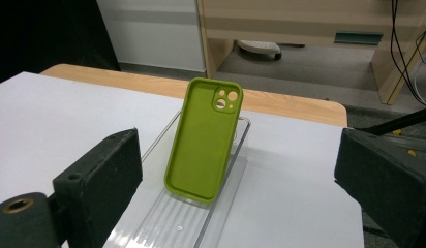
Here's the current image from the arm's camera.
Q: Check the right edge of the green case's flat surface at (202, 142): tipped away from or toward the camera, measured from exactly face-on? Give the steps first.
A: Normal (right, down, forward): (-0.26, -0.18, -0.95)
Result: Toward.
